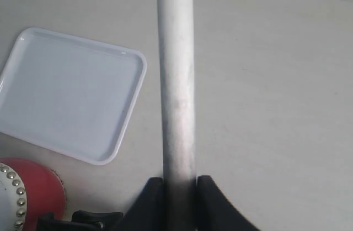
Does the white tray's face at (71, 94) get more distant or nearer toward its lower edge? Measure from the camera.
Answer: Nearer
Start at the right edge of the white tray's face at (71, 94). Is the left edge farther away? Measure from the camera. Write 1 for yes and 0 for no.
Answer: 1
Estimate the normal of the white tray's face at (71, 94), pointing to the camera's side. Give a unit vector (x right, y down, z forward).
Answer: x=-0.20, y=-0.24, z=-0.95
